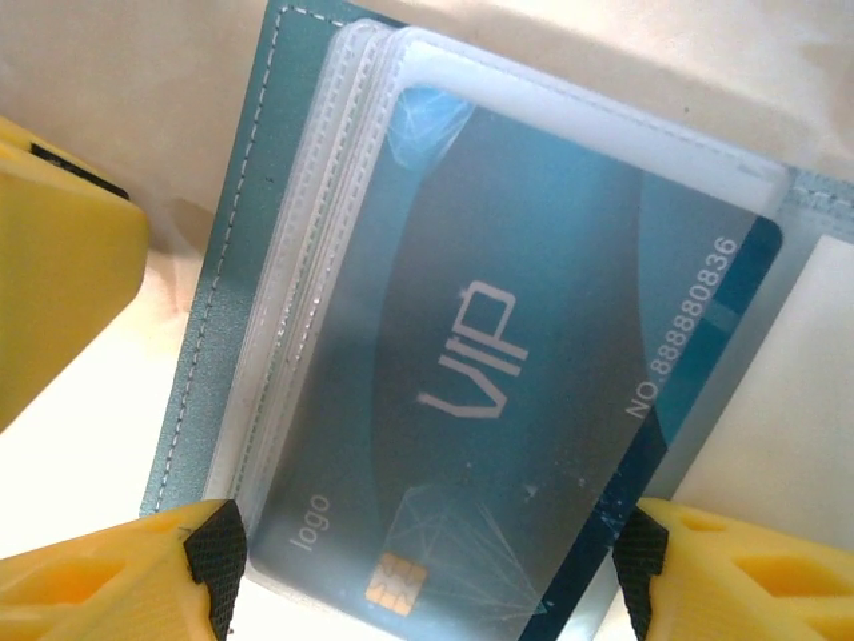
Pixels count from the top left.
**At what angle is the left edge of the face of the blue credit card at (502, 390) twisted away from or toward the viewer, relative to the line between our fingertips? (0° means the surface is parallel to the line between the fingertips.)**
8 deg away from the viewer

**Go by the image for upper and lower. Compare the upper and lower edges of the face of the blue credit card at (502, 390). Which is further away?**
the lower edge

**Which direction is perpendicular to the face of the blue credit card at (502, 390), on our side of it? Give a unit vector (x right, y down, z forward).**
[-0.13, 0.23, -0.96]

